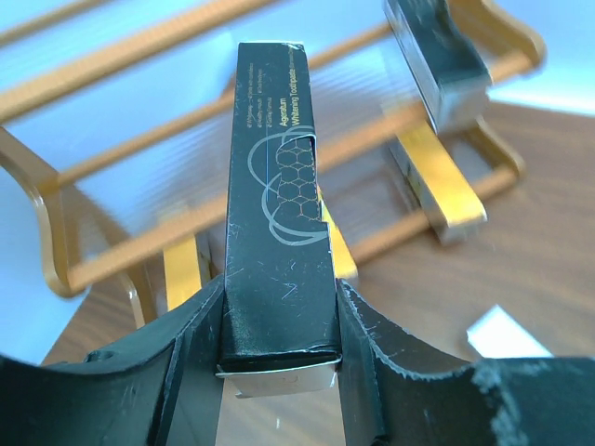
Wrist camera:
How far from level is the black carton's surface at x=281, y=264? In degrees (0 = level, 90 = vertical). 10 degrees
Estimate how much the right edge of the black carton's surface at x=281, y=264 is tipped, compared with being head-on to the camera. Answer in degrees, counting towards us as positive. 4
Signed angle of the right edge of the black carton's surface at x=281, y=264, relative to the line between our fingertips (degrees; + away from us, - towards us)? -2
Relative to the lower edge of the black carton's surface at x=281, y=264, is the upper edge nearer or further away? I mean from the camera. further away
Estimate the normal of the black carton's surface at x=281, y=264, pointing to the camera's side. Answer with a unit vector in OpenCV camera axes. (-0.03, -0.56, -0.83)
